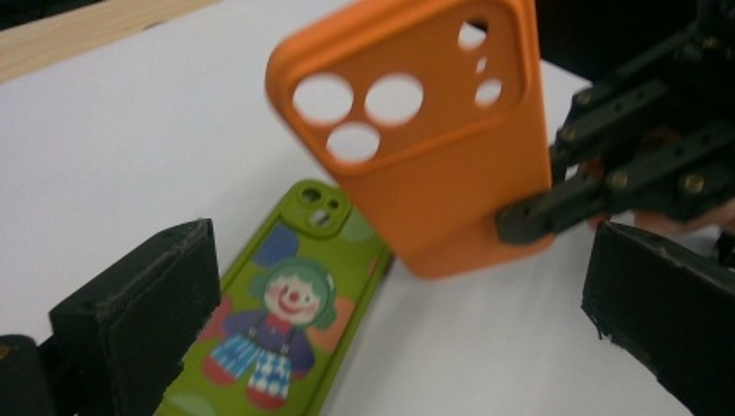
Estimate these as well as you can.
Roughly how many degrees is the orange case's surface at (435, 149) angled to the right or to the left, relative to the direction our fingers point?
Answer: 5 degrees right
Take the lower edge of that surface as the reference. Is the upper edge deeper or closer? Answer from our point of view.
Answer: closer
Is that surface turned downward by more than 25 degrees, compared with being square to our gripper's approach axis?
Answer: yes
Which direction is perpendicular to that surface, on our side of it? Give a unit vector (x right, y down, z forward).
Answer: x=0.07, y=0.80, z=-0.60
